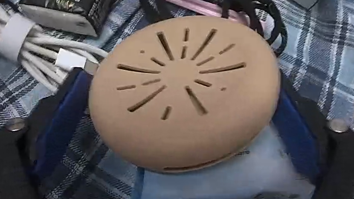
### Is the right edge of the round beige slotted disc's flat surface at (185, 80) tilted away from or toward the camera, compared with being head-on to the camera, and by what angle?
6 deg toward

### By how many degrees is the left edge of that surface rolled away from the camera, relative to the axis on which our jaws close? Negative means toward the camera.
8

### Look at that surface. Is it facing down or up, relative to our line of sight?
up

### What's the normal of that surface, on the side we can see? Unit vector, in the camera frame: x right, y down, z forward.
x=-0.12, y=-0.44, z=-0.89

